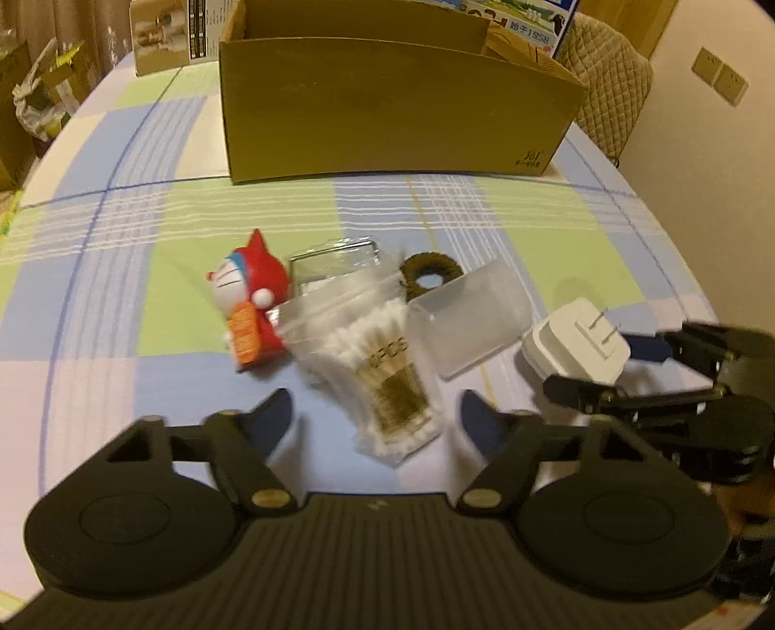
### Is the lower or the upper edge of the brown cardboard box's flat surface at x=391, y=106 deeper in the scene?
the lower edge

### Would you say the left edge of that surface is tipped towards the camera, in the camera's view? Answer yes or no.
yes

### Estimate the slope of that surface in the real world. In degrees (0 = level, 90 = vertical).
88°

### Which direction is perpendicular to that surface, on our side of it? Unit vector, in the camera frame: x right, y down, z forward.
(0.27, 0.86, -0.43)

